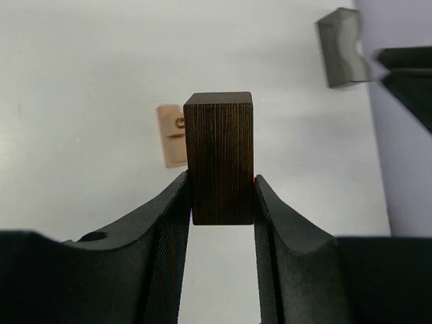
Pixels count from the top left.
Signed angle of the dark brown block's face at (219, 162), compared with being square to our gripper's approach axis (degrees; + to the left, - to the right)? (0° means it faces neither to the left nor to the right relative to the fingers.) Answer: 0
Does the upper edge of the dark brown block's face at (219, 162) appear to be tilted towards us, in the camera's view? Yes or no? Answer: yes
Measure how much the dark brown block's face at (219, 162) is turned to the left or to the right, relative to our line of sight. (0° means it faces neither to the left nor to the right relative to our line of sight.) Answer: to the left by 3 degrees
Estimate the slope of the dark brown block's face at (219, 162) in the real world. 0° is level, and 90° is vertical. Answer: 41 degrees
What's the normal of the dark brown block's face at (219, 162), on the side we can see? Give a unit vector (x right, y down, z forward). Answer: [-0.06, 0.35, -0.93]
